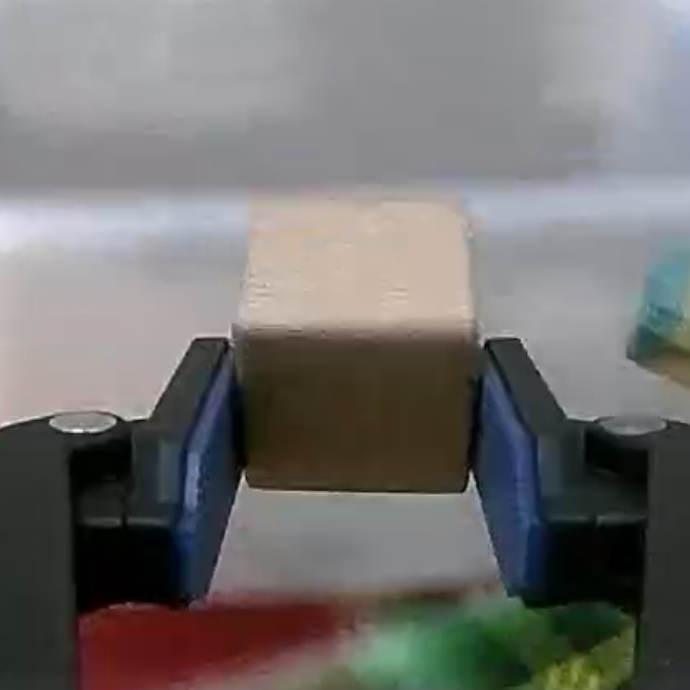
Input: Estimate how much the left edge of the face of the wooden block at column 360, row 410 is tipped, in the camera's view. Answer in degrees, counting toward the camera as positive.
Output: -2
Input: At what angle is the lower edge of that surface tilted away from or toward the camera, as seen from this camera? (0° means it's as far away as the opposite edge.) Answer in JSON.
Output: {"direction": "away", "degrees": 26}
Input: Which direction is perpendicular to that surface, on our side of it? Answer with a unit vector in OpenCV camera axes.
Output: [-0.05, 0.39, -0.92]
